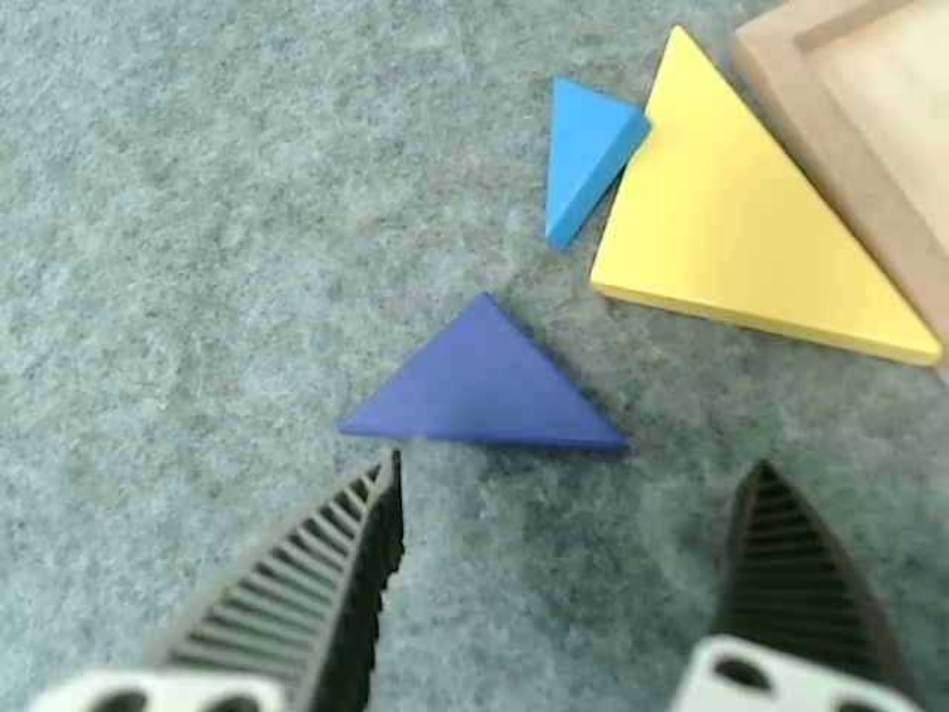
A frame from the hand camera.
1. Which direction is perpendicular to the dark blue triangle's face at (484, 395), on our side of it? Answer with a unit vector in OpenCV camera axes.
(-0.31, -0.23, -0.92)
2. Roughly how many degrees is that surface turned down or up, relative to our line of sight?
10 degrees up
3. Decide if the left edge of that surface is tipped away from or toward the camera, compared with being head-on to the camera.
away
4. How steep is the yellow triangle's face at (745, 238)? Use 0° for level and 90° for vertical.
2 degrees
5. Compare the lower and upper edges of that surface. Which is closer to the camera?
lower
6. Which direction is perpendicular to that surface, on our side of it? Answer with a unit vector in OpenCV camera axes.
(-0.29, -0.25, -0.92)
